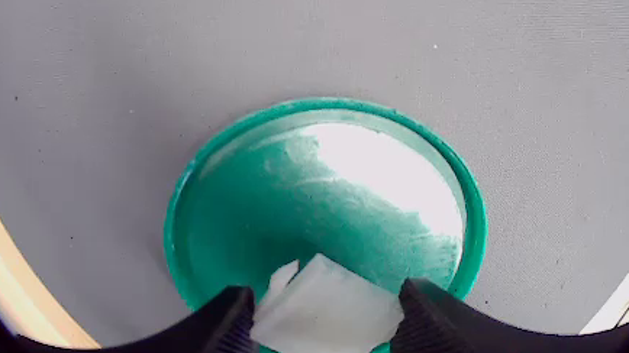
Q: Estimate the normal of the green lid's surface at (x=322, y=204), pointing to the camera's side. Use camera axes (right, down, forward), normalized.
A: x=0.00, y=0.20, z=-0.98
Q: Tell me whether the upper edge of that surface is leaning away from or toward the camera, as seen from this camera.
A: toward the camera
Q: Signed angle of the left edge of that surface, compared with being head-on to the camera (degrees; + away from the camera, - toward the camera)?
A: -1
